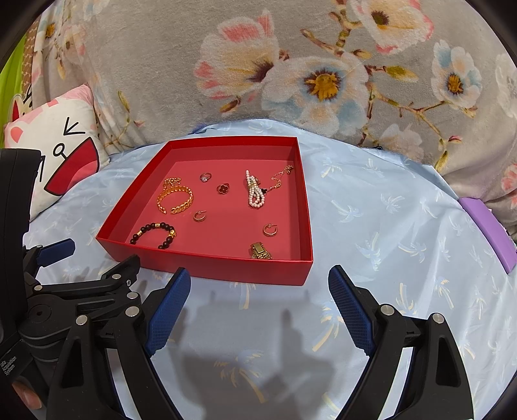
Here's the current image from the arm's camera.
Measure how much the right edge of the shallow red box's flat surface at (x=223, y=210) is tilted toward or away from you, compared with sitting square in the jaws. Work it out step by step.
Normal (right, down, forward): (-0.02, -0.70, -0.71)
Line between the fingertips: (1.00, 0.00, 0.00)
Result: 1 degree toward

